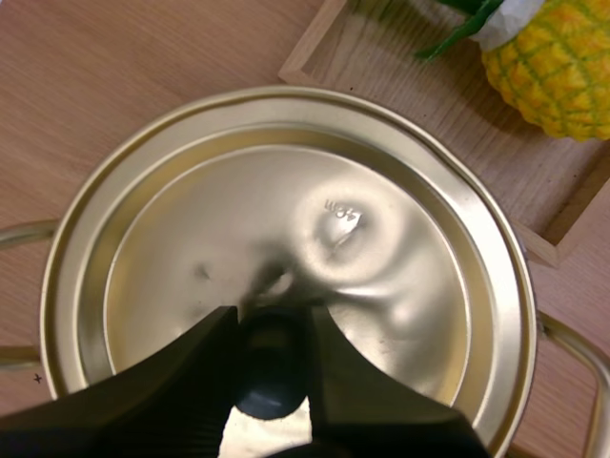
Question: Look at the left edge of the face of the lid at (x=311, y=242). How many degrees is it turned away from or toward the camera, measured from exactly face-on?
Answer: 5 degrees away from the camera

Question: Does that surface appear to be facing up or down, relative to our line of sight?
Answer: down

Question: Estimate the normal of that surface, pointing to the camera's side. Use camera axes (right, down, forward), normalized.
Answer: [-0.10, 0.12, -0.99]

